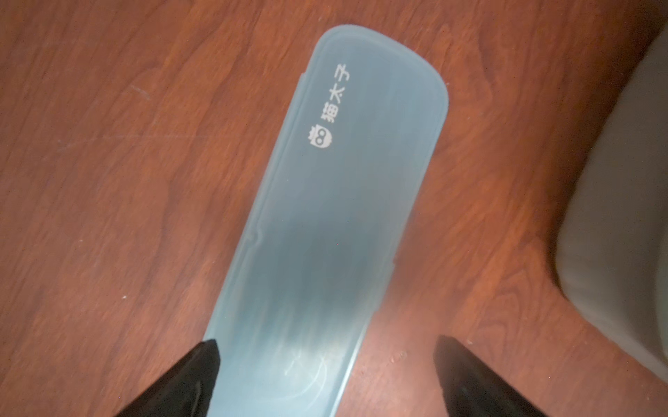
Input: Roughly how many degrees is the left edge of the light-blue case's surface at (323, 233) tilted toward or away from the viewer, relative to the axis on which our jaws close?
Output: 5° toward
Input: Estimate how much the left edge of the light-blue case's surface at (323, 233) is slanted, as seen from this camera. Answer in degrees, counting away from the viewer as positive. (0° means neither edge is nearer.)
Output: -3
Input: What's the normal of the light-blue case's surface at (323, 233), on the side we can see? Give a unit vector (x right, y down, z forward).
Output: x=0.10, y=-0.01, z=-0.99
